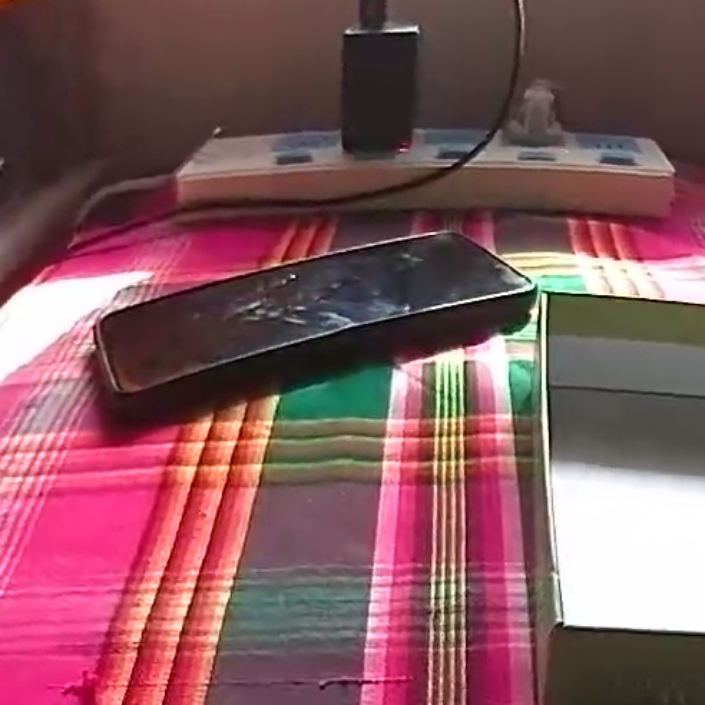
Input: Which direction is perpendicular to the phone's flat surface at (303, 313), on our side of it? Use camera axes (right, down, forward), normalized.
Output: (-0.06, -0.88, -0.47)
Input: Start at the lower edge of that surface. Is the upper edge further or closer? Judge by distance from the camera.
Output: Further.
